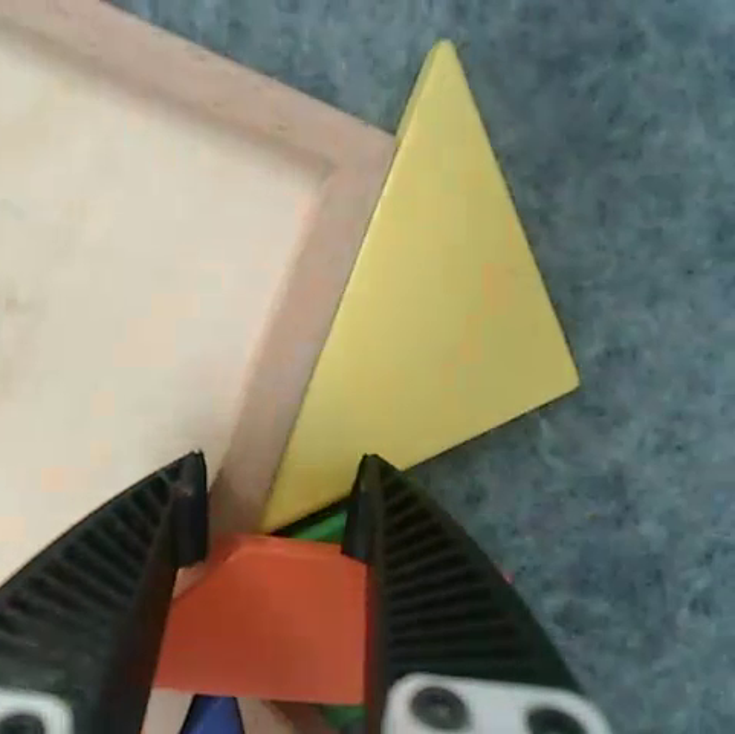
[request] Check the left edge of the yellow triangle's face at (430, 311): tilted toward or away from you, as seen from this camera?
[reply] toward me
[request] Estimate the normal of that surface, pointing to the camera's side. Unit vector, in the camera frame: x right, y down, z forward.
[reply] x=0.26, y=0.07, z=-0.96
